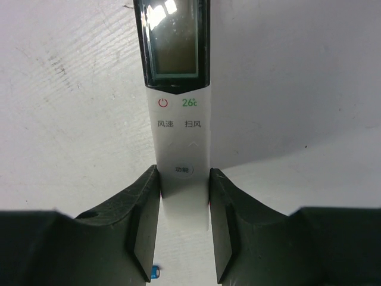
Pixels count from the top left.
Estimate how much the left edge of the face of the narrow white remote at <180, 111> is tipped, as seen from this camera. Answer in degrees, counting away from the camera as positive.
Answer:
8
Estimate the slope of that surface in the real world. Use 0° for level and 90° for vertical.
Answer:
2 deg
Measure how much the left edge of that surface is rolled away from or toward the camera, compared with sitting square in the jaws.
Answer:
6 deg away
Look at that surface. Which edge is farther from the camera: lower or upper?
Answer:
lower
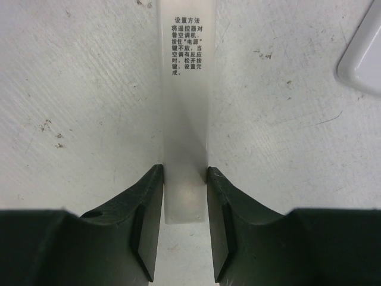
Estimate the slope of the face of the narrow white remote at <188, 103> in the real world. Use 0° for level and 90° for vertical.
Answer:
1 deg
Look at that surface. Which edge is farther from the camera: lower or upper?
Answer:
lower
